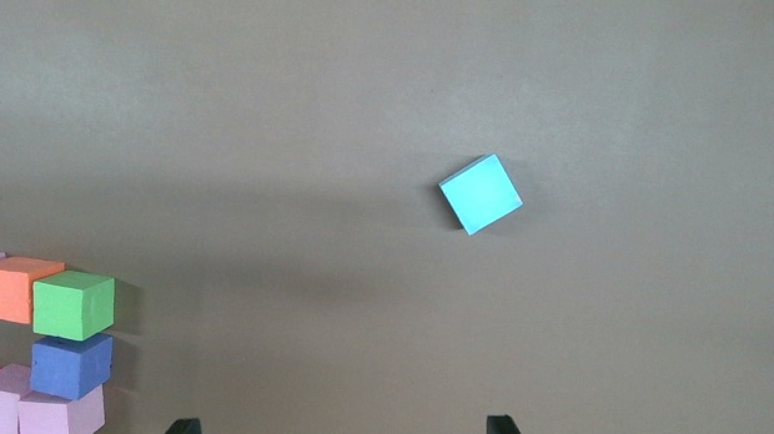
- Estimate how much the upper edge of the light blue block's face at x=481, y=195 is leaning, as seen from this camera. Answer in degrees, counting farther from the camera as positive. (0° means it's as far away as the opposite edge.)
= -5
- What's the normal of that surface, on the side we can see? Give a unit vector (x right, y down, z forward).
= (-0.06, 0.13, -0.99)
